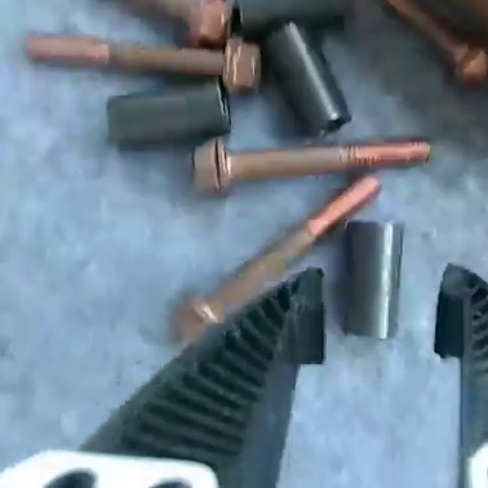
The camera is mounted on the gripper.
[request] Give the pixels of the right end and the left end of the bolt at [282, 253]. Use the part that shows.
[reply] [378, 179] and [176, 335]
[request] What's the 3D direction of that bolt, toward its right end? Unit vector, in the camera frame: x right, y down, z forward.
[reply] x=0.79, y=-0.61, z=-0.02
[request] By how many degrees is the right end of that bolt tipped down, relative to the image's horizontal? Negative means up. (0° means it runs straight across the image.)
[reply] -38
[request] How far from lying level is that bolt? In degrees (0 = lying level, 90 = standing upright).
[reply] 4 deg
